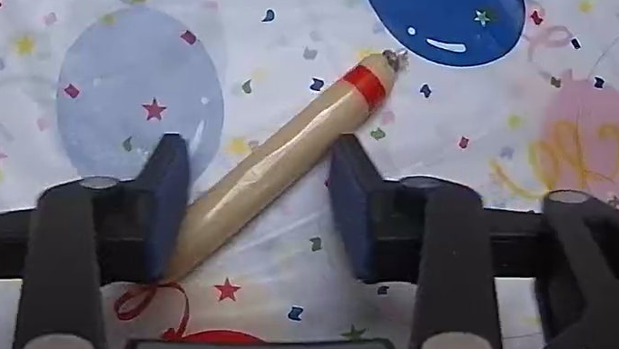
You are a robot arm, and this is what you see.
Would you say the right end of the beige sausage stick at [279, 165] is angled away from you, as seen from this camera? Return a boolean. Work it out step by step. Ends: right [399, 53]; left [156, 272]
Axis, left to right (right, down, forward): (0.72, -0.67, 0.17)
Result: True
